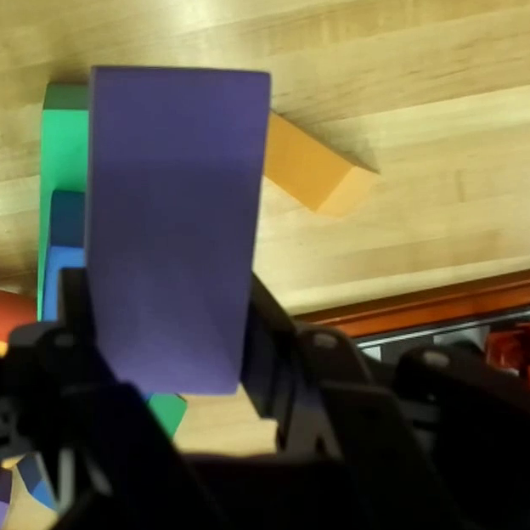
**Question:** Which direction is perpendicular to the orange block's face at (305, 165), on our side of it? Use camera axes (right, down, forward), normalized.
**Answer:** x=-0.38, y=0.05, z=-0.92

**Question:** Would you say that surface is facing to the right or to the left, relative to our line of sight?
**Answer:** Left

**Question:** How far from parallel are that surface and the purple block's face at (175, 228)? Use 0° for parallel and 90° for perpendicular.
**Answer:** 39°

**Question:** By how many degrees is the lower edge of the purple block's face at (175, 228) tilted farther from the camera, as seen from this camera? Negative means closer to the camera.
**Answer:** 14

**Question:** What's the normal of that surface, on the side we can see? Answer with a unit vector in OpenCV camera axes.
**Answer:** x=0.25, y=0.29, z=-0.92

